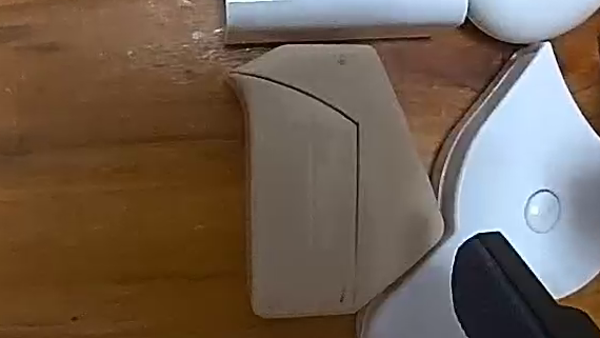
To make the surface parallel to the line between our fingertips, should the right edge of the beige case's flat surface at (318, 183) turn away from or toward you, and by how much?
turn it 1° toward me

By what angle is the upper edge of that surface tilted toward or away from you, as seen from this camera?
5° toward

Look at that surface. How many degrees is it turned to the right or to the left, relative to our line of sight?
13° right

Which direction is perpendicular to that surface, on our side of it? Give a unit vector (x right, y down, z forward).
[0.20, 0.07, -0.98]

